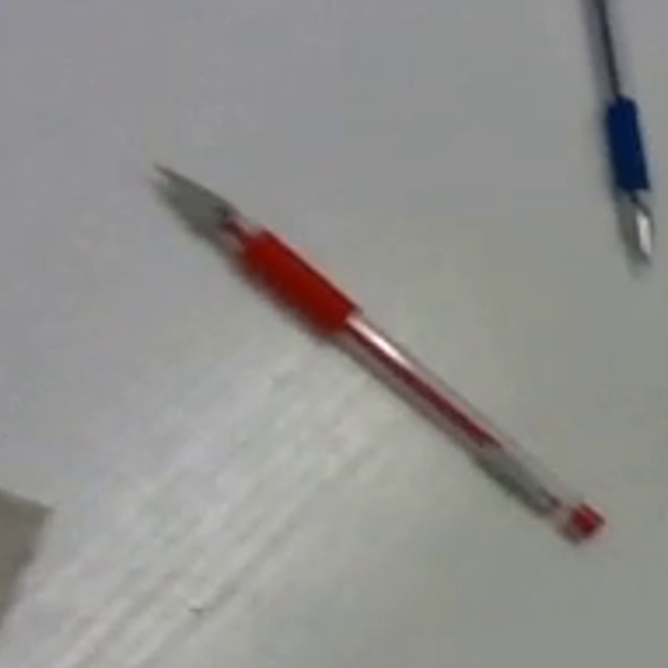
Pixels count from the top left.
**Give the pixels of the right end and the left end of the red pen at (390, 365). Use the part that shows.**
(593, 536) and (159, 169)

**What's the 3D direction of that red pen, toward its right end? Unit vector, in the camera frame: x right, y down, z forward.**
x=0.75, y=0.66, z=-0.02

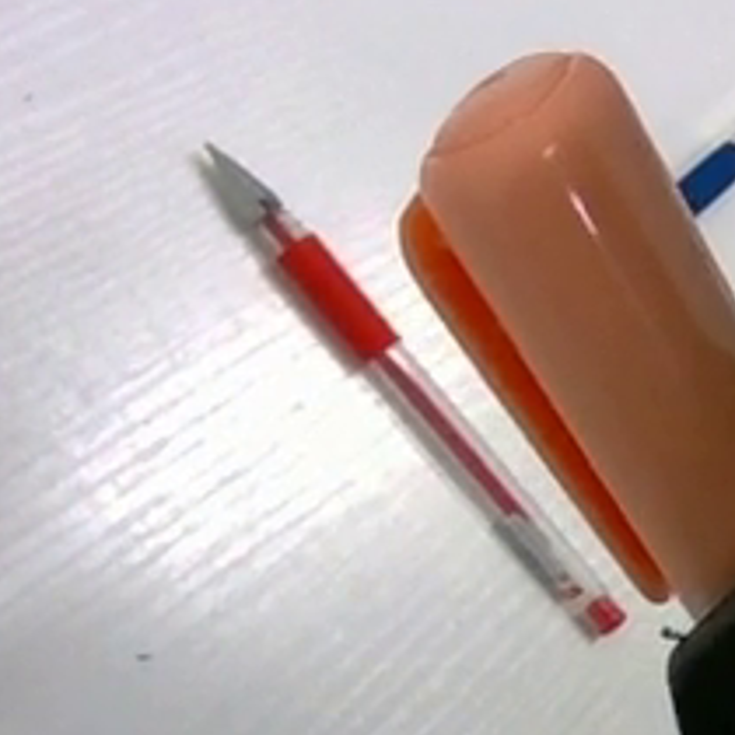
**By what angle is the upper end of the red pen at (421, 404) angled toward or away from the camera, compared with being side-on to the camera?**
Toward the camera by 5°.

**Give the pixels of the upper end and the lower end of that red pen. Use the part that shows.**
(209, 144) and (609, 634)

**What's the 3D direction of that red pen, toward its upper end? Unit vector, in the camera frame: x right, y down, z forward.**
x=-0.61, y=-0.79, z=-0.04

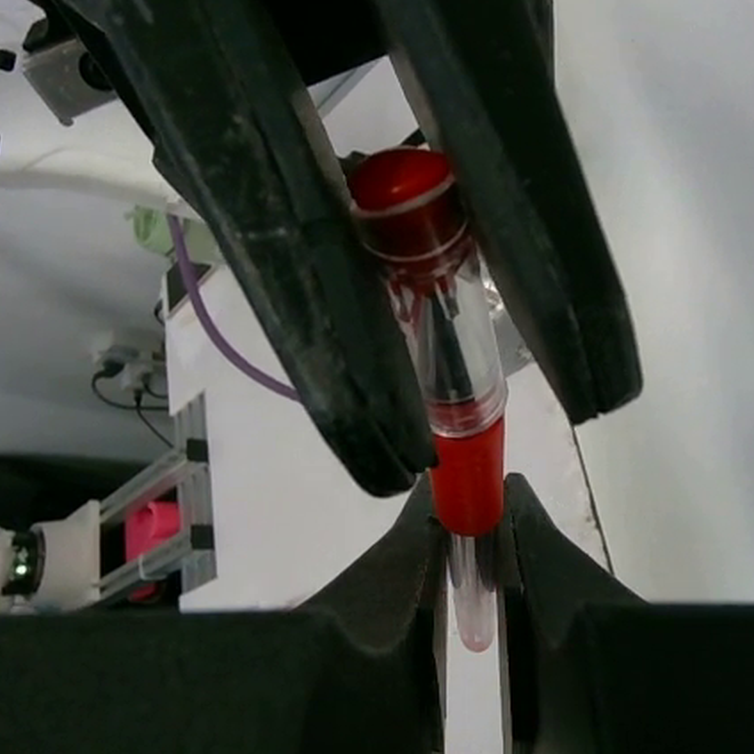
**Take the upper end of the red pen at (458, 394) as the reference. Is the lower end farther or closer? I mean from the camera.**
Farther.

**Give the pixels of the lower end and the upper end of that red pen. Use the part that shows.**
(489, 648) and (427, 142)

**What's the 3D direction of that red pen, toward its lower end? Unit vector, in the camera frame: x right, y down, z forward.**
x=0.16, y=0.73, z=0.66

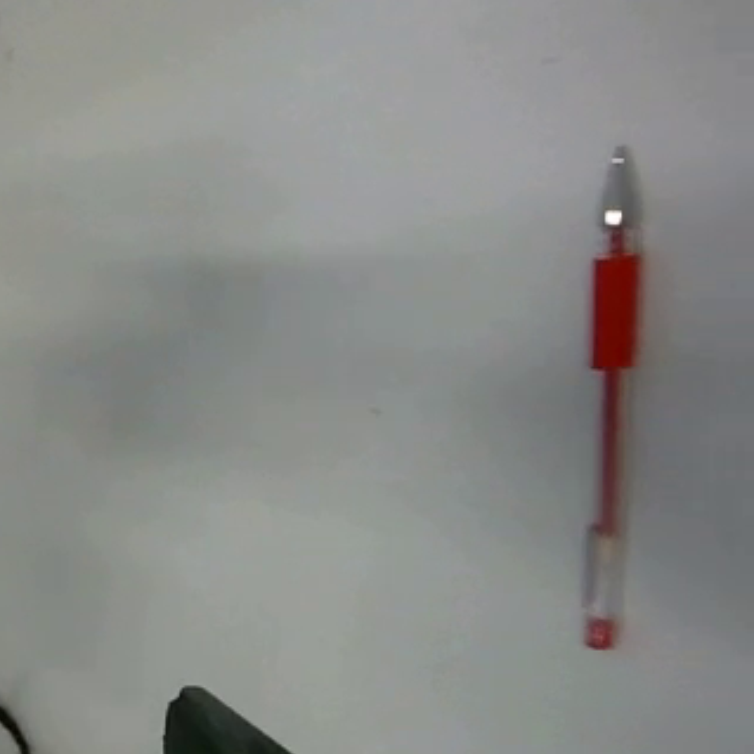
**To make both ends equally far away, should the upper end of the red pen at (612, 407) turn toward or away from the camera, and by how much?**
Turn it away from the camera by 17°.

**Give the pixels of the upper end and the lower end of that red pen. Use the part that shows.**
(623, 147) and (601, 649)

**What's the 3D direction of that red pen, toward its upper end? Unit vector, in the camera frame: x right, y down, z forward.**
x=-0.08, y=-0.97, z=-0.23

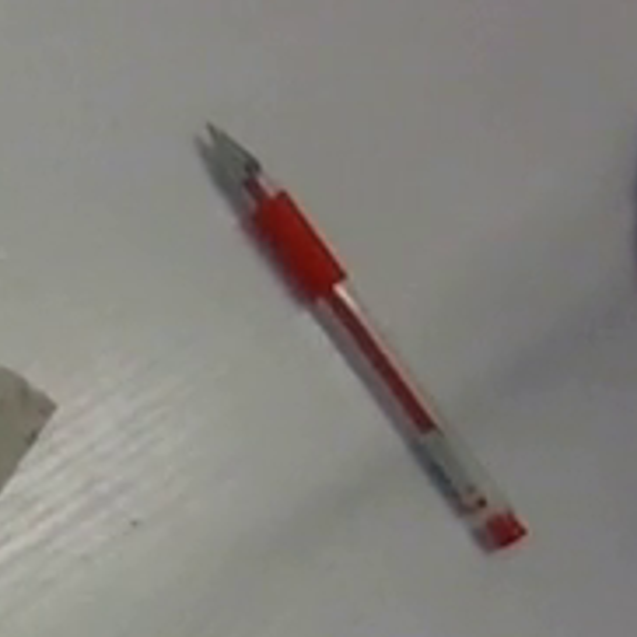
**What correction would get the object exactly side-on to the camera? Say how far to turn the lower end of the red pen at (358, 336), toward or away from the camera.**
Turn it toward the camera by 4°.

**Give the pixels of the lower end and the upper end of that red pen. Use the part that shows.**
(507, 547) and (208, 127)

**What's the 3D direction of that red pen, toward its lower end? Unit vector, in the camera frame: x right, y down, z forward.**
x=0.58, y=0.81, z=0.04

